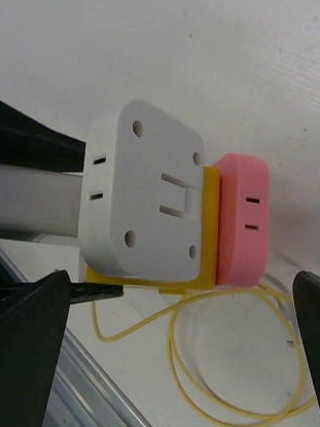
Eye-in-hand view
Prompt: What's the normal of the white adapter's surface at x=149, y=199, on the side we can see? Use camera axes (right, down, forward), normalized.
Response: [0.70, -0.10, -0.70]

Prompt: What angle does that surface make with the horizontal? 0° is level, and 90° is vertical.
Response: 84 deg.

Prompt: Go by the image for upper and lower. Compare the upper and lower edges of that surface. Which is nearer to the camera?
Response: Lower.

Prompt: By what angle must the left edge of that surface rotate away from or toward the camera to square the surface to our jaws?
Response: Turn it away from the camera by 48 deg.

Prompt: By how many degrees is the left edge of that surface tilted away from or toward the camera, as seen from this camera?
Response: Toward by 44 deg.

